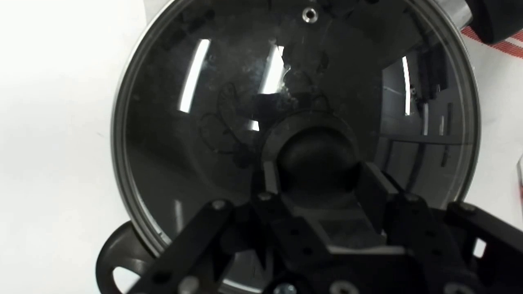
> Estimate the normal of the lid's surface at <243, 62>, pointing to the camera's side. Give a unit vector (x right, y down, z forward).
[0.04, 0.21, -0.98]
